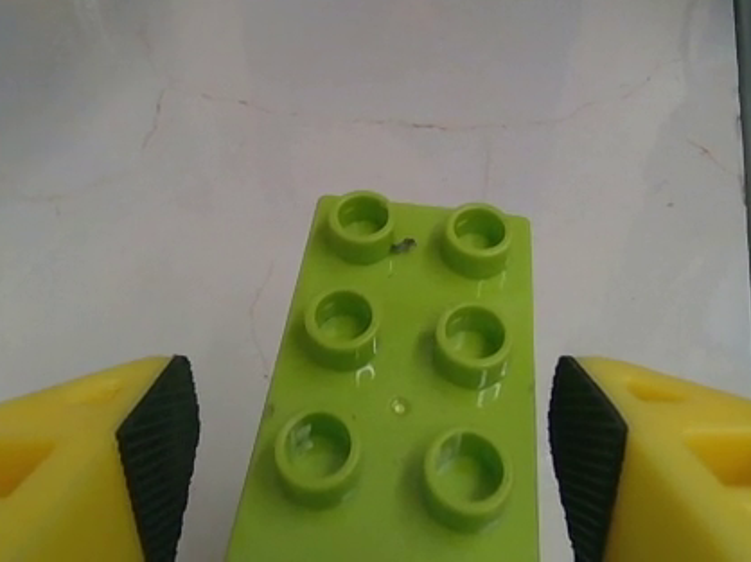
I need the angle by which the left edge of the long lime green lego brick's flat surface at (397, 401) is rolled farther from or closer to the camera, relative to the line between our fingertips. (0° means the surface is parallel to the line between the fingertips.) 0 degrees
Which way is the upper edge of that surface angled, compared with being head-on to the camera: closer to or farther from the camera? farther
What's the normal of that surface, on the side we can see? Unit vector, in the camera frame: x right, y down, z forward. (0.00, -0.57, -0.82)
